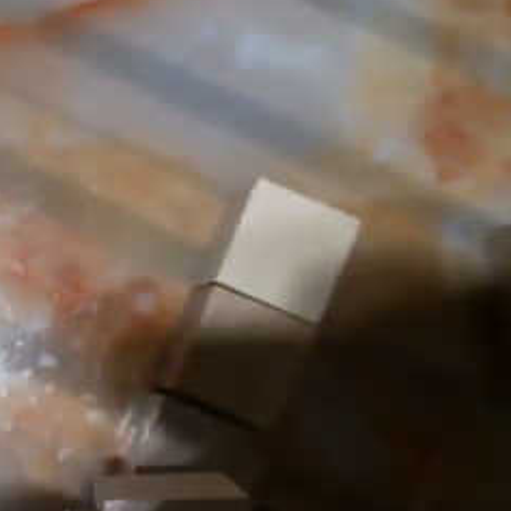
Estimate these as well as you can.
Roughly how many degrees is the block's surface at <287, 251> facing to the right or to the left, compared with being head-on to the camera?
15° right

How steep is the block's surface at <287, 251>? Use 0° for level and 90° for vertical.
1°

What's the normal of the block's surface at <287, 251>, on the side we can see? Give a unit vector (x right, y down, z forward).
x=0.23, y=-0.10, z=-0.97

